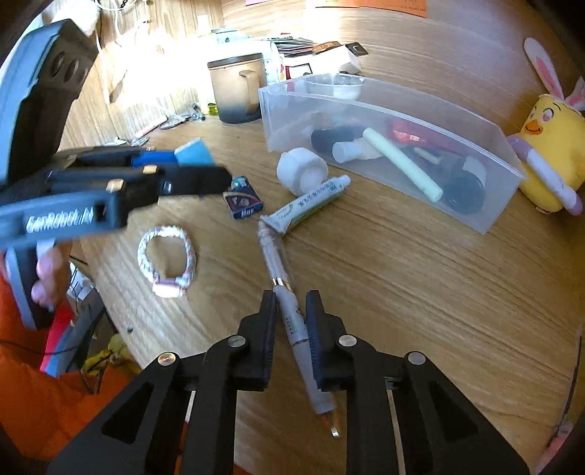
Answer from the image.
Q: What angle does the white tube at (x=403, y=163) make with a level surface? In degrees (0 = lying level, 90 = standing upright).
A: 25 degrees
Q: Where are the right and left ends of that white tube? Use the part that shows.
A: (x=440, y=198) and (x=364, y=130)
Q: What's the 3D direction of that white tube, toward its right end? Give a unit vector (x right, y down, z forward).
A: (0.78, 0.62, -0.03)
